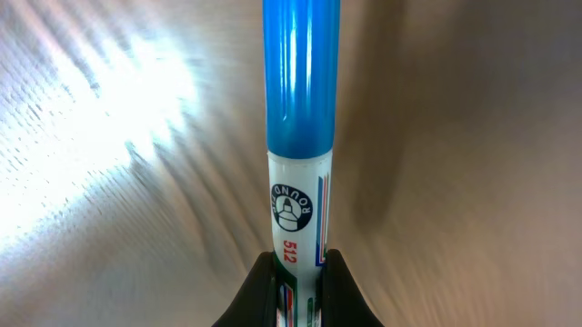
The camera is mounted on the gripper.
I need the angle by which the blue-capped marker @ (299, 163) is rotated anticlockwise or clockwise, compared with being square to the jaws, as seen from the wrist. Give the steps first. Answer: Ends: upper (300, 0); lower (299, 326)
Axis, lower to upper (right, down, forward): x=-0.01, y=-0.93, z=-0.36
Fingers: x=0.01, y=-0.44, z=0.90
Result: Anticlockwise by 1 deg.
